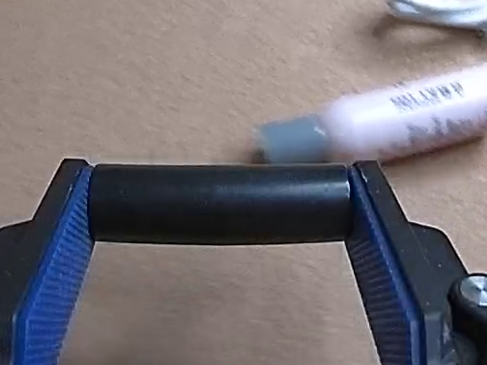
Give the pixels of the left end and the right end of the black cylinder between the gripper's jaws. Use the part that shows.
89,204 and 354,206

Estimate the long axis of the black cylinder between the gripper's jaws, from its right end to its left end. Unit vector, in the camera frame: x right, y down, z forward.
[-1.00, 0.00, -0.03]

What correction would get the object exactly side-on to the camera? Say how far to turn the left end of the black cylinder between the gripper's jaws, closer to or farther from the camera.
0°

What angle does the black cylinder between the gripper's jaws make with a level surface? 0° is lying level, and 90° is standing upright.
5°

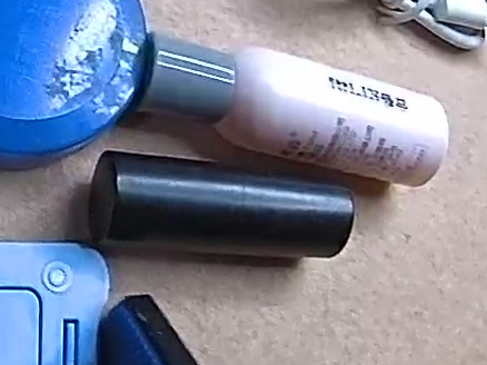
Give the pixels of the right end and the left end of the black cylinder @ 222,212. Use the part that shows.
352,230 and 90,192

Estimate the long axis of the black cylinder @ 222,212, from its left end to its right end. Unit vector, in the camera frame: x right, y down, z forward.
[0.86, 0.14, 0.49]

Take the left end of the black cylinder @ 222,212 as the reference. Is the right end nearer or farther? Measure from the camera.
farther

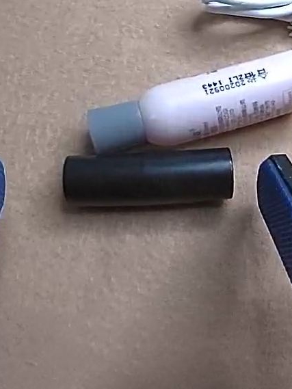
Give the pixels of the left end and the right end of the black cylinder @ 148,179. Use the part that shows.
63,180 and 233,175

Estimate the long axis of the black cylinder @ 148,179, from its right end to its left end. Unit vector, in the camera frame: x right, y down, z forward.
[-1.00, 0.02, 0.08]

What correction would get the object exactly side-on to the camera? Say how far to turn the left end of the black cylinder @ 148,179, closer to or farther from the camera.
turn it closer to the camera by 4°

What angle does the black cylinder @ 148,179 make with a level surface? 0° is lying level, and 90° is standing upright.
0°

